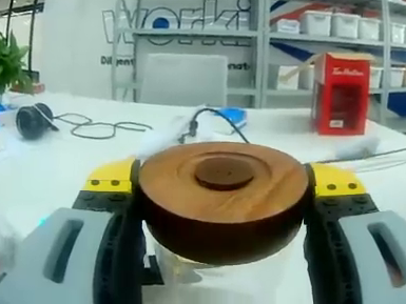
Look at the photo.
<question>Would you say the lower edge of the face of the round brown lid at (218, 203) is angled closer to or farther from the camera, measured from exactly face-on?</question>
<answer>closer</answer>
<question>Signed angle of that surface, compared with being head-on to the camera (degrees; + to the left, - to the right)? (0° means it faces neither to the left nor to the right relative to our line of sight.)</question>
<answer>0</answer>
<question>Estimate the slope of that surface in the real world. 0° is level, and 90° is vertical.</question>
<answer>10°</answer>
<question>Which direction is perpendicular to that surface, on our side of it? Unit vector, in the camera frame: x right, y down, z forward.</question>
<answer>(-0.02, -0.83, -0.56)</answer>
